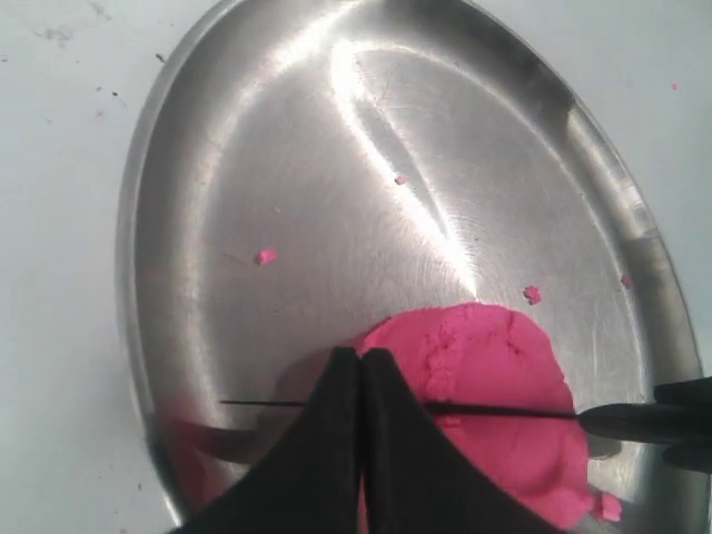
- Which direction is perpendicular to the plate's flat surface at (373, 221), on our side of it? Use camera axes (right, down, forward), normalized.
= x=0.55, y=-0.29, z=-0.78
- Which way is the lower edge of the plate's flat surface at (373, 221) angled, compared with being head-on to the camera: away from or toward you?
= toward me
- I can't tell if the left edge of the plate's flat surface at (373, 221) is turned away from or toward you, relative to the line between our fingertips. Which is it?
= toward me
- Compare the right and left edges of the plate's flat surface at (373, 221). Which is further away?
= the right edge
